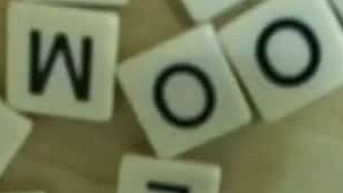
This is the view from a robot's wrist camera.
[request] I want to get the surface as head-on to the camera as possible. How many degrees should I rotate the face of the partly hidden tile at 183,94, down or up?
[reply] Turn it up by 15°
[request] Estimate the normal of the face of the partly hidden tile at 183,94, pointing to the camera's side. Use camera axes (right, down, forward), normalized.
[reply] (-0.06, 0.26, -0.96)
